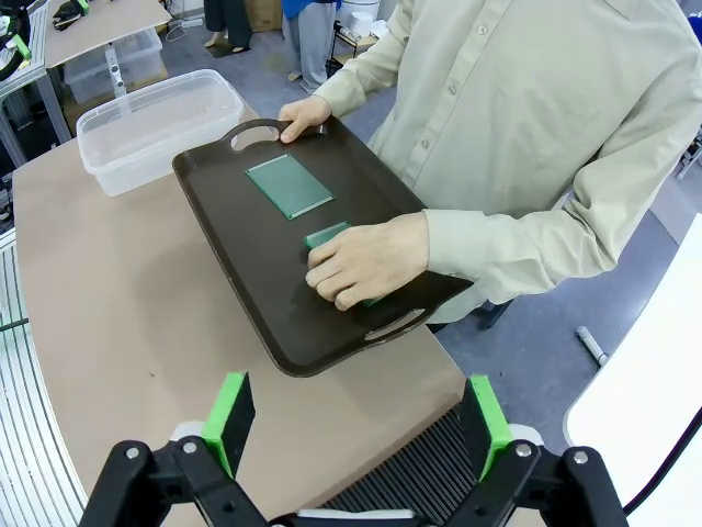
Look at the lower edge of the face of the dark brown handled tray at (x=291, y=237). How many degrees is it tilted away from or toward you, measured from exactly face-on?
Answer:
Toward me by 38 degrees.
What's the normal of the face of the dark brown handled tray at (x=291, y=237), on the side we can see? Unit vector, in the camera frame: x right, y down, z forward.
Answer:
[0.12, -0.56, -0.82]
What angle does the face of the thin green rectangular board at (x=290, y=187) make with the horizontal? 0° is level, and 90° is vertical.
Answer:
2 degrees.
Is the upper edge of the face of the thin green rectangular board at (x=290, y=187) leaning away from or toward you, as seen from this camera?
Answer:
Away from me.
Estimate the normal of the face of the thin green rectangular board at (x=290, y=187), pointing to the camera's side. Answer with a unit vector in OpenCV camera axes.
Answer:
[0.14, -0.54, -0.83]
